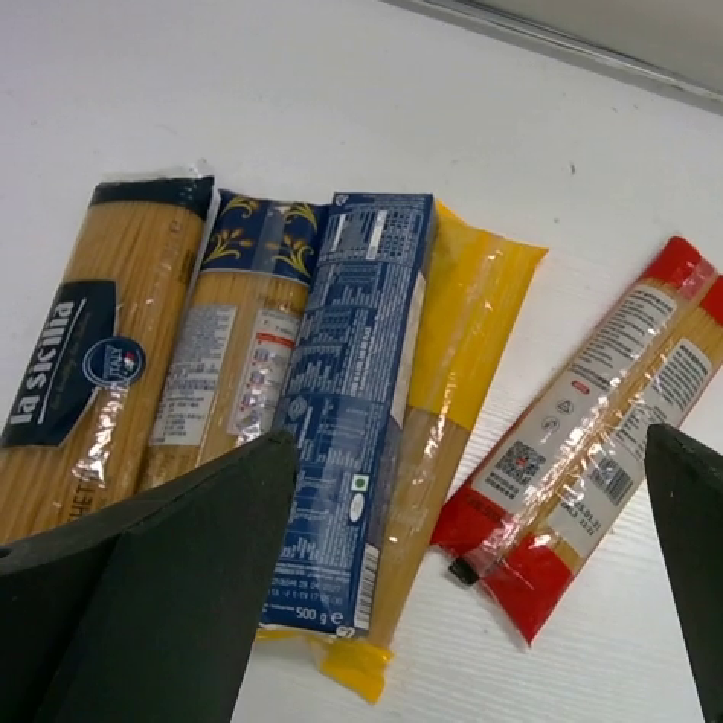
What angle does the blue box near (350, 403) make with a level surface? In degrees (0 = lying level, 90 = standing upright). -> 4°.
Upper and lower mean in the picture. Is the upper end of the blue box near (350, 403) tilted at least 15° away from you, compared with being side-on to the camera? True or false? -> True.
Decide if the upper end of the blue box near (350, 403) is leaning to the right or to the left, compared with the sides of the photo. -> Right.
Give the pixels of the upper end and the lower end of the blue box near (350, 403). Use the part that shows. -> (381, 186) and (318, 635)
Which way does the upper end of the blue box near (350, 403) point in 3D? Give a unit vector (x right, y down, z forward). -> (0.12, -0.89, 0.44)
